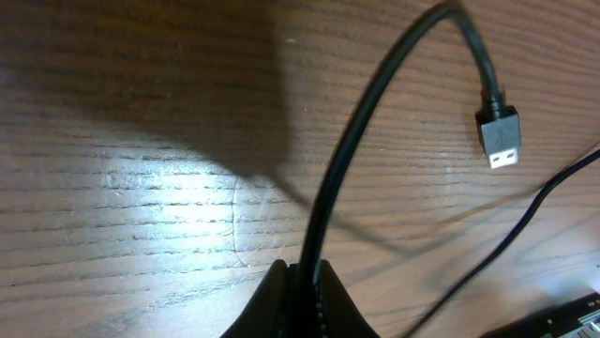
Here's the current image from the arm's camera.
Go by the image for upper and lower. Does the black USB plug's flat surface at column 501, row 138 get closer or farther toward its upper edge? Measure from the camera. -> closer
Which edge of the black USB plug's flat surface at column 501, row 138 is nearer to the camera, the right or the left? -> left
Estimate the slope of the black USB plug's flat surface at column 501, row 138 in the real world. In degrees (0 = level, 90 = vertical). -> 15°
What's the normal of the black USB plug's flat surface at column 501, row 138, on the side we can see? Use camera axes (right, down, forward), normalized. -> (0.12, 0.65, -0.75)
